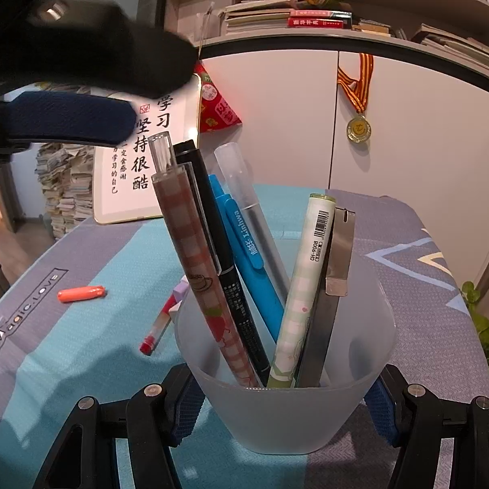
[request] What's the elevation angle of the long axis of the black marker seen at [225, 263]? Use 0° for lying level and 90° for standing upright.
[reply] 69 degrees
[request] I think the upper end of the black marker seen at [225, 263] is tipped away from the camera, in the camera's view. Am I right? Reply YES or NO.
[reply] NO
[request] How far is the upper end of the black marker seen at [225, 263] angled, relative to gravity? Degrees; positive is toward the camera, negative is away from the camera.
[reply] -20
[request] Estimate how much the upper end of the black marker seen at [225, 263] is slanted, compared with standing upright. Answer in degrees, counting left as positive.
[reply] 9
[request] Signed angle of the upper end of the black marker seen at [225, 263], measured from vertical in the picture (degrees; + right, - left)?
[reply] -17
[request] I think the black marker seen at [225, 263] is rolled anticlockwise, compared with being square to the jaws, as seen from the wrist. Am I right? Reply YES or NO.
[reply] YES
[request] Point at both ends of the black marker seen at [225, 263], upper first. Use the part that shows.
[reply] [191, 139] and [268, 384]
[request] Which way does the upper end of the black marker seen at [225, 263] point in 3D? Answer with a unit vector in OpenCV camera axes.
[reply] x=-0.27, y=-0.94, z=-0.21
